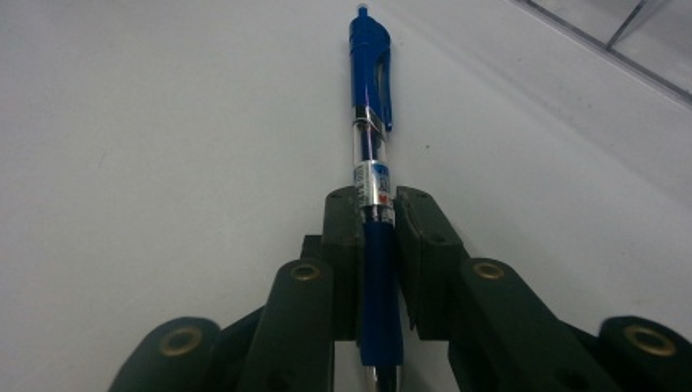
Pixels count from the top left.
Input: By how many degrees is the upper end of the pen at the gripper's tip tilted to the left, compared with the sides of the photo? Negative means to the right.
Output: 3
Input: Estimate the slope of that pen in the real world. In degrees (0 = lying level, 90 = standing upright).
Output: 0°
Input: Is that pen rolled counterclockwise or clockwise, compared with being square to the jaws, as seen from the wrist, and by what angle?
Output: 1° CCW
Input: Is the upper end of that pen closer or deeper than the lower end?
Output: deeper
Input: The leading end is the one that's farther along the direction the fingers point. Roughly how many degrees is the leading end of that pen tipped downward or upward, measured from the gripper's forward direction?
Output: 49° up
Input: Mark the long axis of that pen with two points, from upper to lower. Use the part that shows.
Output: (367, 5) and (384, 391)
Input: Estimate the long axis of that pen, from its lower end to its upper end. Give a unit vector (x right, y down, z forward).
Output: x=-0.01, y=-0.92, z=0.38
